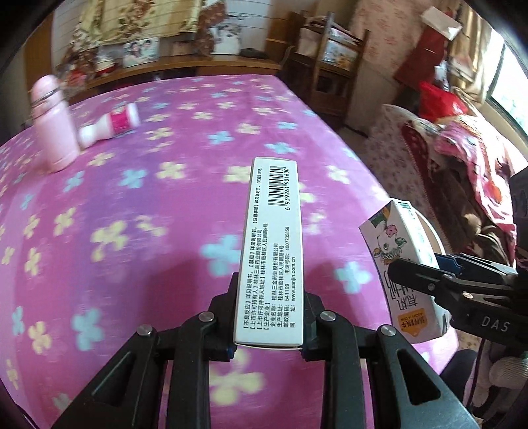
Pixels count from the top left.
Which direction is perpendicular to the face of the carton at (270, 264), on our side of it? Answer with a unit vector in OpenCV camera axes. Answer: x=0.06, y=-0.57, z=-0.82
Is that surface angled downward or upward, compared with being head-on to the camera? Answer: Up.
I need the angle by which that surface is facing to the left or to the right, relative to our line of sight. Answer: Right by 5 degrees.
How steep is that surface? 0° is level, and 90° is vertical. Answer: 8 degrees.
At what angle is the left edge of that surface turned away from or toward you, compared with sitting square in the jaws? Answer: Toward by 2 degrees.
